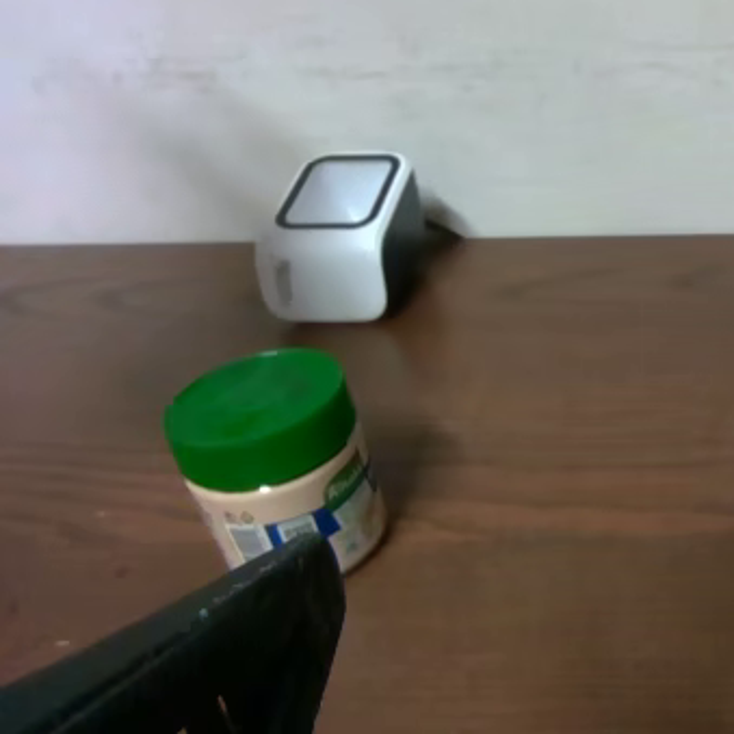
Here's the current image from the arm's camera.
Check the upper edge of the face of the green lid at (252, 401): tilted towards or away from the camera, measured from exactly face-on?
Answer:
away
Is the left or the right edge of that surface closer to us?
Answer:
right
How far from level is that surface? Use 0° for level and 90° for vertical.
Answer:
1°
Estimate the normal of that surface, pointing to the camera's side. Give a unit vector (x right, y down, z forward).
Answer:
[-0.26, -0.84, -0.48]
